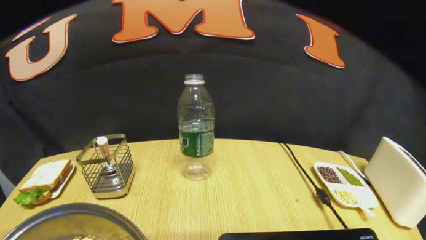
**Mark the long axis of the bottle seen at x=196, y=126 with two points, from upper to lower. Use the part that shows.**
x=194, y=74 and x=197, y=180

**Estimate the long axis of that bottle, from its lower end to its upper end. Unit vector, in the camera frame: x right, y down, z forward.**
(0.03, -0.99, -0.17)

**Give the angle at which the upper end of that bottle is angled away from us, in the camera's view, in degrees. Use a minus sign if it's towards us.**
-13

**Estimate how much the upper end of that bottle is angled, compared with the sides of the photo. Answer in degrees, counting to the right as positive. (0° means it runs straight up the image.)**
-1

